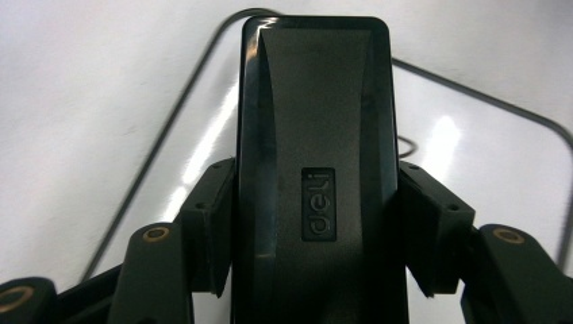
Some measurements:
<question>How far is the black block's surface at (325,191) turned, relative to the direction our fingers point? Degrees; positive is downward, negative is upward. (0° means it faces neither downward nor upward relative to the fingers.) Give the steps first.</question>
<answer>Normal (right, down, forward): x=0.03, y=-0.19, z=-0.98
Fingers: x=0.00, y=-0.30, z=0.95
Result: -28</answer>
